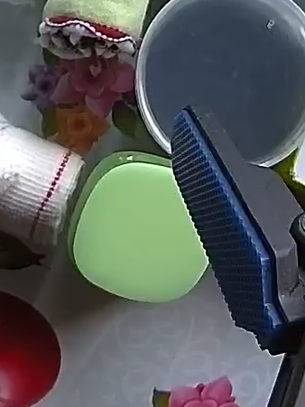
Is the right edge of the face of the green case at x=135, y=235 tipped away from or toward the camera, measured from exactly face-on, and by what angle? 2 degrees away from the camera
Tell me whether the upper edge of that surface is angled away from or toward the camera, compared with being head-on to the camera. toward the camera
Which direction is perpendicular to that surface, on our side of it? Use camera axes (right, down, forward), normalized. x=0.06, y=0.09, z=-0.99
